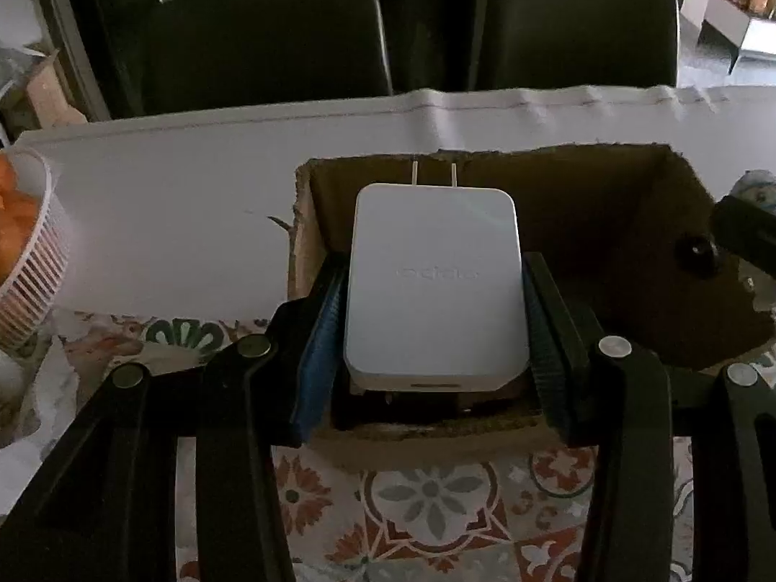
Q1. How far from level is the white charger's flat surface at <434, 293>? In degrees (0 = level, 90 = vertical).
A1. 13°

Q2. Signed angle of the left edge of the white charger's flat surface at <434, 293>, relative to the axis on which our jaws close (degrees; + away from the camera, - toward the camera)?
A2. -4

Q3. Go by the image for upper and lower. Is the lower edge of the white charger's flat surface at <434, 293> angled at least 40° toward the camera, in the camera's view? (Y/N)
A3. N

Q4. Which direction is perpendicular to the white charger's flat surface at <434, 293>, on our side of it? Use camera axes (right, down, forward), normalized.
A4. x=0.00, y=-0.30, z=-0.95

